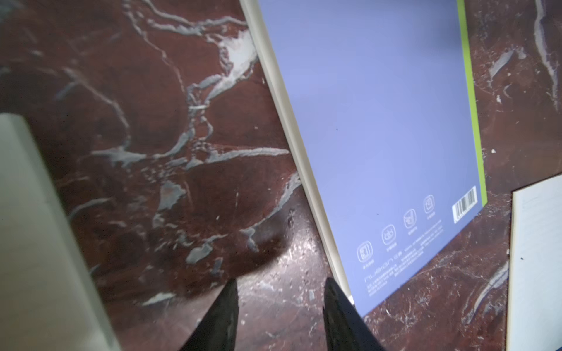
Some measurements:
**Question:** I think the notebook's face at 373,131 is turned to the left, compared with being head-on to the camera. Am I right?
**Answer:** no

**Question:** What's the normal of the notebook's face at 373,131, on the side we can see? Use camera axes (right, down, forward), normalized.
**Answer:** x=0.33, y=0.10, z=-0.94

